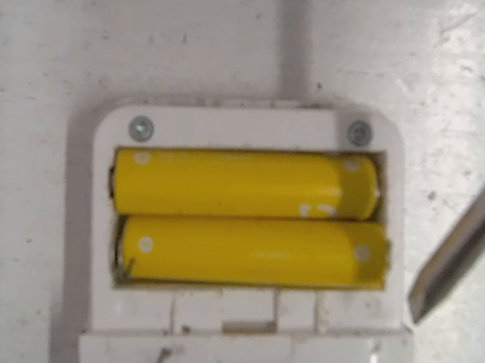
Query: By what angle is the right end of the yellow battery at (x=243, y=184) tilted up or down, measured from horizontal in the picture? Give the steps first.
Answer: Ends: right (x=378, y=191); left (x=113, y=178)
Result: 3° down
